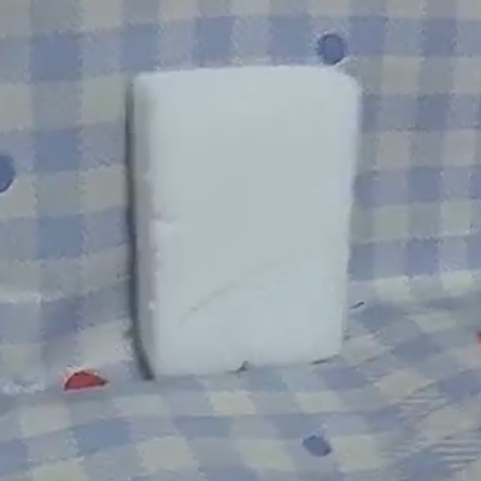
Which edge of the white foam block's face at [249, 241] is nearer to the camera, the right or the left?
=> Left
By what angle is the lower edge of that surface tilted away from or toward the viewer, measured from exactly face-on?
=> 20° away
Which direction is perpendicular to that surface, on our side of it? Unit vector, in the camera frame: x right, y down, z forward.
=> x=0.28, y=0.33, z=-0.90
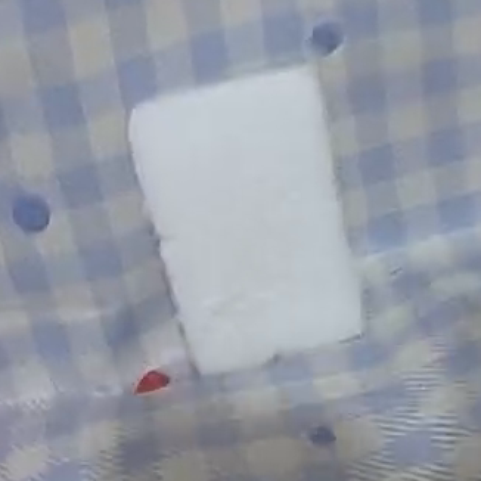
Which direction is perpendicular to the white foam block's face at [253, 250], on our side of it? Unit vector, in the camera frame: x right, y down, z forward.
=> x=0.08, y=0.43, z=-0.90
